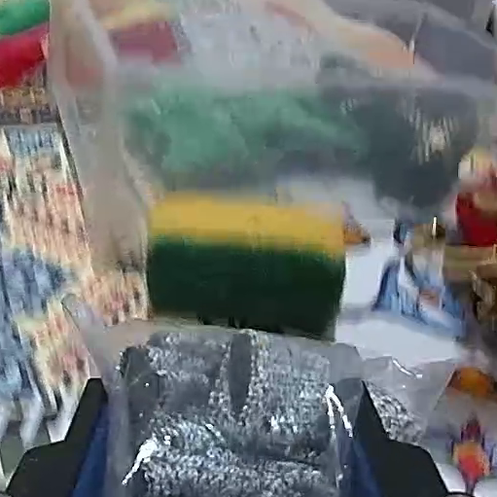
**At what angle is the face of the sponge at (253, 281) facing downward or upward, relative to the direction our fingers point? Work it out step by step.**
Normal (right, down, forward): (-0.02, 0.50, -0.87)
Fingers: (-0.04, -0.27, 0.96)
Result: 14° downward

